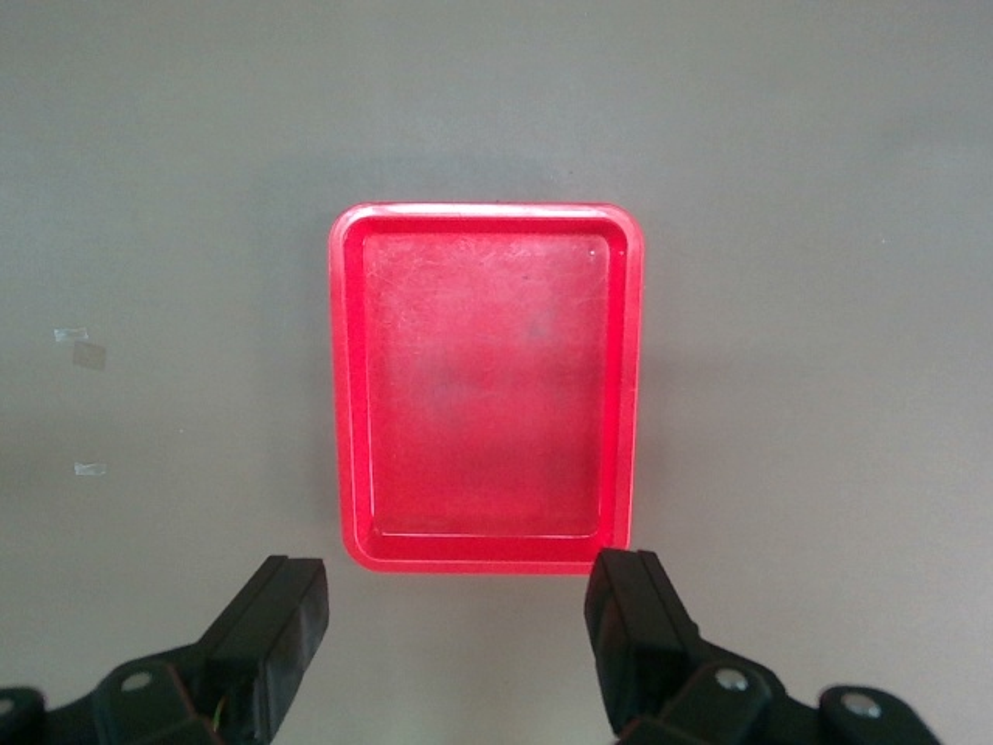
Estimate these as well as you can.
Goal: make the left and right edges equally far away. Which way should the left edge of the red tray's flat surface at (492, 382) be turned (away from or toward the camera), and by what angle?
turn it 2° toward the camera

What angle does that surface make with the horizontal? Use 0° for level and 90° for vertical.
0°

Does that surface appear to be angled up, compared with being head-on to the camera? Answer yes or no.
no

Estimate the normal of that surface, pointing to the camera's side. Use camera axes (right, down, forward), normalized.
x=-0.02, y=0.18, z=-0.98

